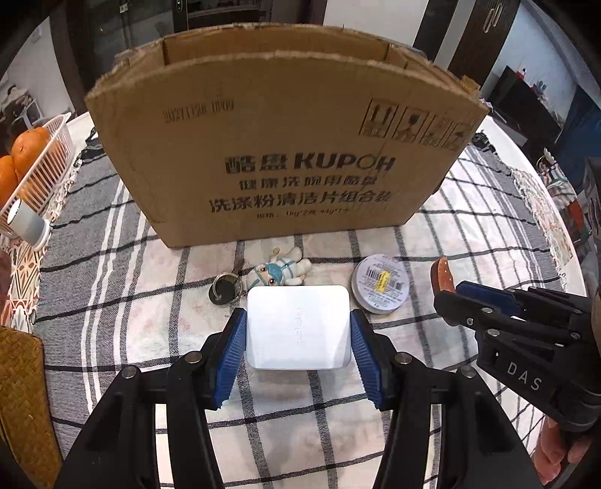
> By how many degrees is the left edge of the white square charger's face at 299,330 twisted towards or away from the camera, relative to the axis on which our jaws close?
0°
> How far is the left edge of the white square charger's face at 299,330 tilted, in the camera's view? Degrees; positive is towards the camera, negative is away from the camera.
1
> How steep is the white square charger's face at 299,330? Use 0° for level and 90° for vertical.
14°
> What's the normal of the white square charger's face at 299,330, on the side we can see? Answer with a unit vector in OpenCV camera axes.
x=0.02, y=-0.26, z=-0.97
